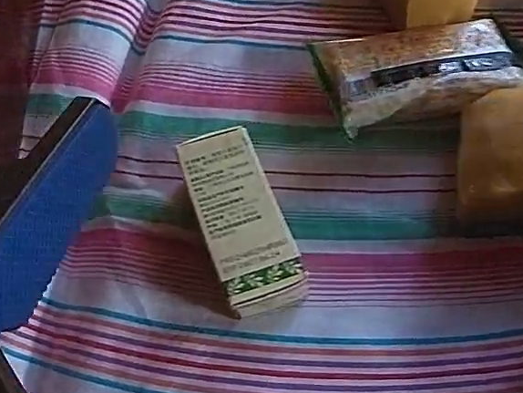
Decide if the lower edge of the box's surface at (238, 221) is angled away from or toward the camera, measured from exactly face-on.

toward

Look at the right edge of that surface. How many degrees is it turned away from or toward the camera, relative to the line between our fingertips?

2° away

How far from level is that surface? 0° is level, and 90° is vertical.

2°

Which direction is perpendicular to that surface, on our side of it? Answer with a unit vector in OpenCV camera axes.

(-0.08, -0.40, -0.91)

